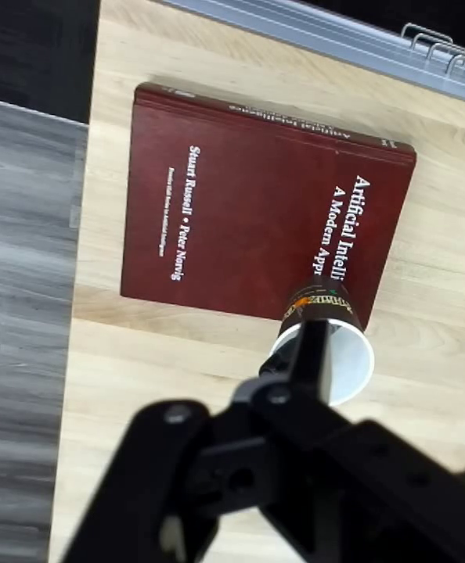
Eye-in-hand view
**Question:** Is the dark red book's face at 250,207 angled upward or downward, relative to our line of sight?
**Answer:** down

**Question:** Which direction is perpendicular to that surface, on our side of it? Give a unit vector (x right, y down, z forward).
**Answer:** [-0.11, 0.47, -0.87]

